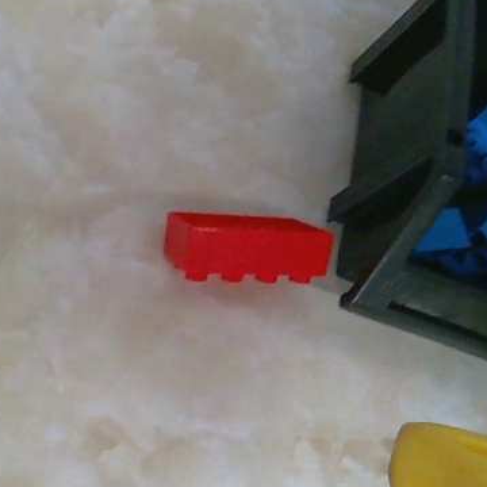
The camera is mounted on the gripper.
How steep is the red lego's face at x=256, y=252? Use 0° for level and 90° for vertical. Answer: 35 deg
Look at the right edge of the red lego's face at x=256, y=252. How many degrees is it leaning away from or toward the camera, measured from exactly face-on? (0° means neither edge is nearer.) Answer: away by 26 deg
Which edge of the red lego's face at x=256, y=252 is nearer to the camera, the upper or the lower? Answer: upper
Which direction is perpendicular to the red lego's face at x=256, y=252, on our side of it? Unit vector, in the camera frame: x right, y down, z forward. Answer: [0.40, 0.27, -0.87]
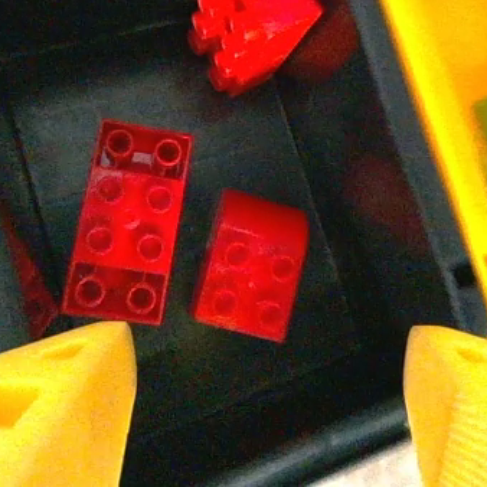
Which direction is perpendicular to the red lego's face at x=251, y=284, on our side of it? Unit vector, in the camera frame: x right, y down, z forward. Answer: [0.18, -0.02, -0.98]
